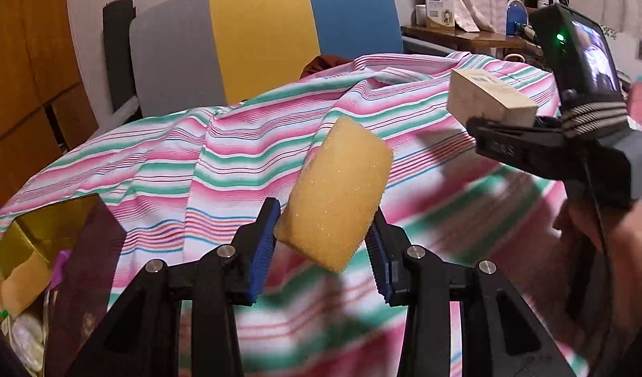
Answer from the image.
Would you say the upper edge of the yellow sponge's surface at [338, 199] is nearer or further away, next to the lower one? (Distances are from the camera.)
Further away
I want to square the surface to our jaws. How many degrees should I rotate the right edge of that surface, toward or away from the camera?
Turn it 8 degrees toward the camera
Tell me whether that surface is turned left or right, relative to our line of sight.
Right
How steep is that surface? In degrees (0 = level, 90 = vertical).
30 degrees
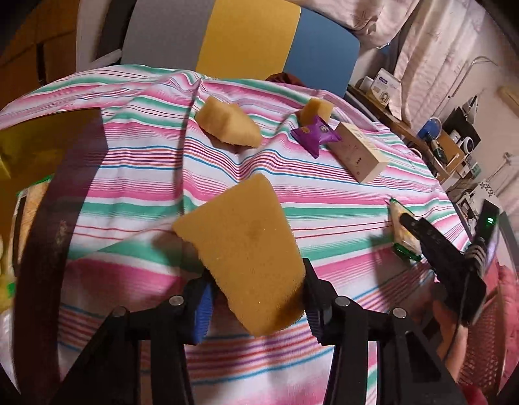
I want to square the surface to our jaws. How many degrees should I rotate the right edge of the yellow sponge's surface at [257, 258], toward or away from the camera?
Turn it 6 degrees toward the camera
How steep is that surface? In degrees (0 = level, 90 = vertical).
34 degrees
